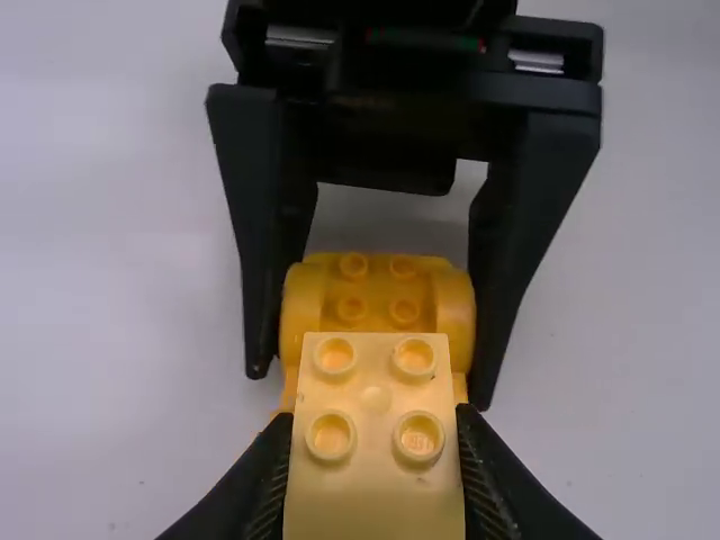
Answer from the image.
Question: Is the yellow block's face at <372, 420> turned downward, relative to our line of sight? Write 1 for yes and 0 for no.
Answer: 0

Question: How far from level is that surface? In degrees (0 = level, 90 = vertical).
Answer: 5°

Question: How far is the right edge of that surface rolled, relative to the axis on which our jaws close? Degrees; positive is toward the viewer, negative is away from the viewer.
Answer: 0

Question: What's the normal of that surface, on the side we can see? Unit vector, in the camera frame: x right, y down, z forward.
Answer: (-0.02, -0.64, -0.77)

